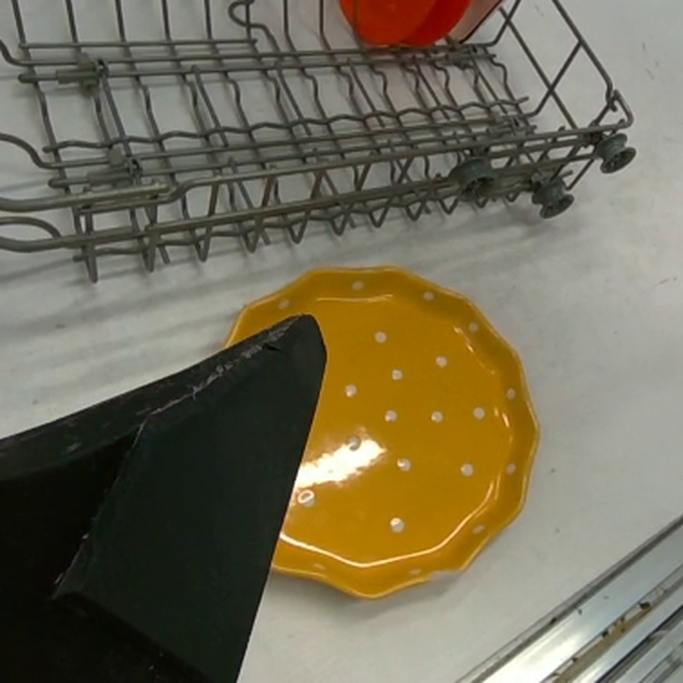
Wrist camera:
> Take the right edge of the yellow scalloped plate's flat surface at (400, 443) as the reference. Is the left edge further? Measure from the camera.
nope
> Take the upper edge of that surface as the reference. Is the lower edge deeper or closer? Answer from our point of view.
closer
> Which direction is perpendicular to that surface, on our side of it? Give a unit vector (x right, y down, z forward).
(0.18, -0.41, -0.89)
